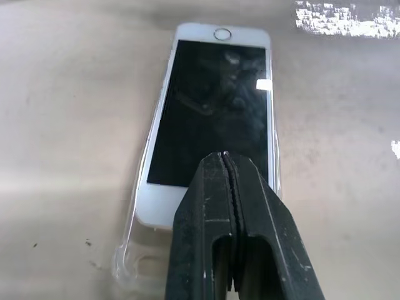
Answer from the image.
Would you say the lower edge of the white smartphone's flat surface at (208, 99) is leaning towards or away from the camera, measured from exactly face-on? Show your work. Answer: Normal (right, down, forward): (0.04, -0.48, -0.87)
Result: towards
